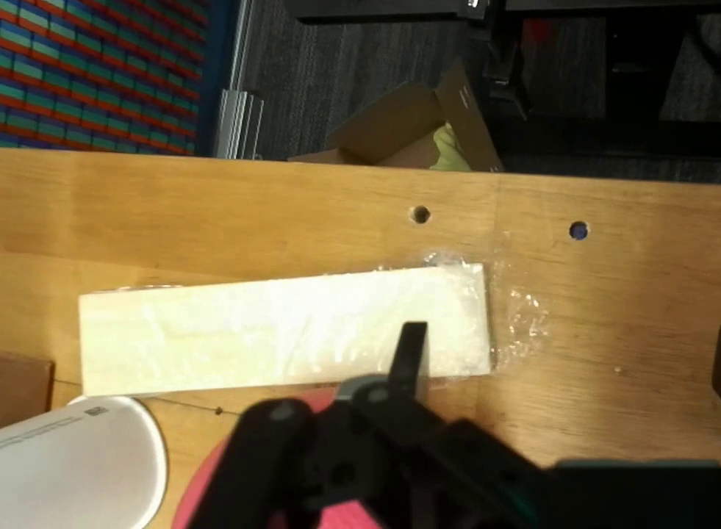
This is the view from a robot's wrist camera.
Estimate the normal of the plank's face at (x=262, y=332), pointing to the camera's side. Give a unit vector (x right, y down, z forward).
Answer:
x=-0.35, y=0.00, z=-0.94
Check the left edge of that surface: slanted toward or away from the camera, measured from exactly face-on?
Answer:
away
